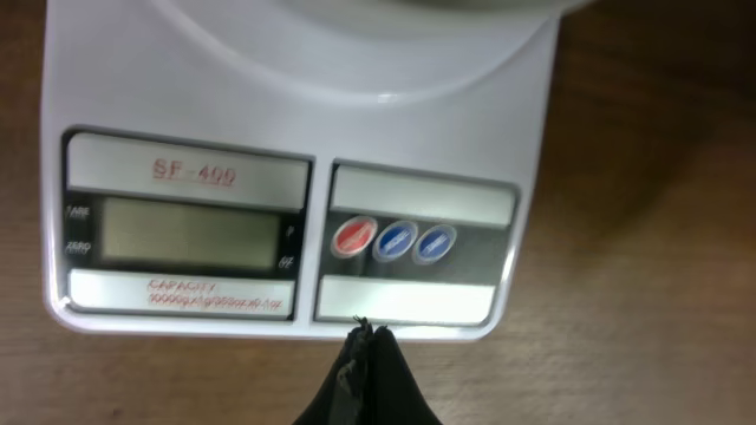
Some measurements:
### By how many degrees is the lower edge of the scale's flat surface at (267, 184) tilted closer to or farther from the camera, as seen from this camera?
8° farther from the camera

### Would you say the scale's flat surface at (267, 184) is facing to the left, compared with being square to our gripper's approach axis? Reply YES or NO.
NO

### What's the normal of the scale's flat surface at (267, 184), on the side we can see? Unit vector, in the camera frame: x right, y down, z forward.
(0.22, 0.21, -0.95)

